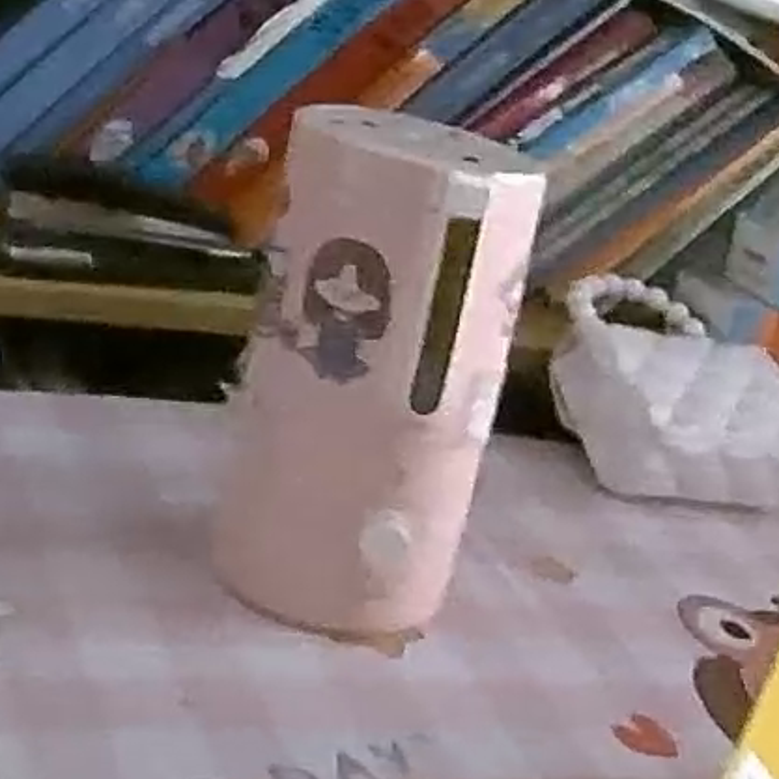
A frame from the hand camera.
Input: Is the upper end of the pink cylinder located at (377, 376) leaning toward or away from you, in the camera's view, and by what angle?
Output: Toward me by 19 degrees
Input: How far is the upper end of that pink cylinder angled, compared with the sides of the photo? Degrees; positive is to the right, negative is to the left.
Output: 11
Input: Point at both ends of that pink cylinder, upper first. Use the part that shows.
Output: (422, 119) and (323, 632)
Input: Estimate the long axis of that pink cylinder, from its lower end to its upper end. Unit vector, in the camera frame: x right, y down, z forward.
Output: [0.20, -0.93, -0.32]
